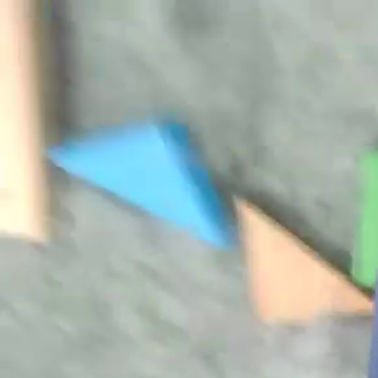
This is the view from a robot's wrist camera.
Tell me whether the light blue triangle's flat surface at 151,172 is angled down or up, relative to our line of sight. down
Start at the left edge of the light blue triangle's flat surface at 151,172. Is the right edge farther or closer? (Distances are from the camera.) closer
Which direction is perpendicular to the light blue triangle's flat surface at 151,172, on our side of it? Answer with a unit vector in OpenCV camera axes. [-0.42, 0.31, -0.85]
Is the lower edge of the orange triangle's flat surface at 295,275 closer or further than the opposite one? further
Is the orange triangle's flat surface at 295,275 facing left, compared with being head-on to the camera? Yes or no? yes
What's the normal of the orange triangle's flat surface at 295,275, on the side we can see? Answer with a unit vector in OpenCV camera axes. [-0.35, 0.20, -0.92]
